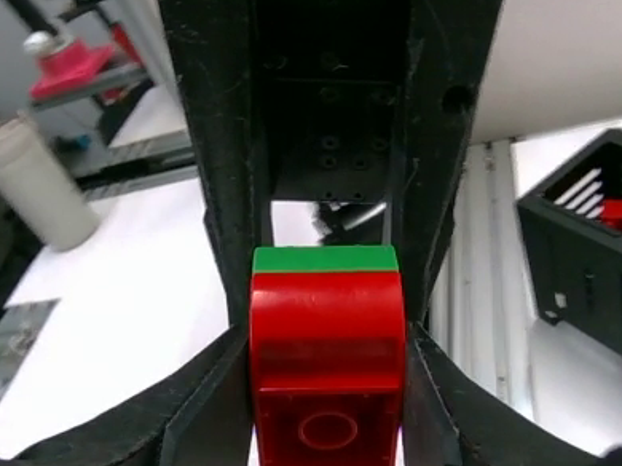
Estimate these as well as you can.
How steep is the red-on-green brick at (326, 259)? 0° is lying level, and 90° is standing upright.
23 deg
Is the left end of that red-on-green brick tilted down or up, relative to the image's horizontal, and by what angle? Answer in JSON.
{"direction": "down", "degrees": 1}
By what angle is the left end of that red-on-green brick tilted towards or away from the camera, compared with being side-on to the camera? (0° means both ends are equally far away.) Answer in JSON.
{"direction": "towards", "degrees": 6}
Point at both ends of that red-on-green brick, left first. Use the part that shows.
(254, 261) and (397, 257)
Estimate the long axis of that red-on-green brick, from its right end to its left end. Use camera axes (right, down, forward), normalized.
x=-1.00, y=0.02, z=-0.07
